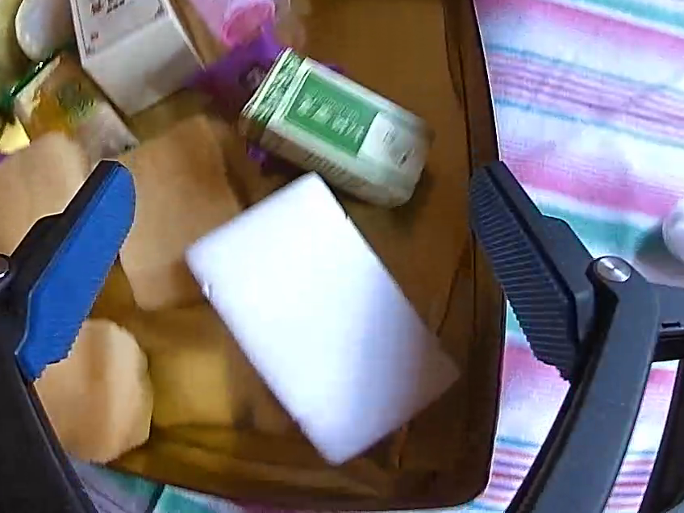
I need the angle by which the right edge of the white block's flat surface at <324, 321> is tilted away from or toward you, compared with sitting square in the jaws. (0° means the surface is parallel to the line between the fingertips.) 3° away from me
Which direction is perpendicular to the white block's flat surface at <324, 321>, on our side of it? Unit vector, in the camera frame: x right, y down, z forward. (0.13, -0.10, -0.99)
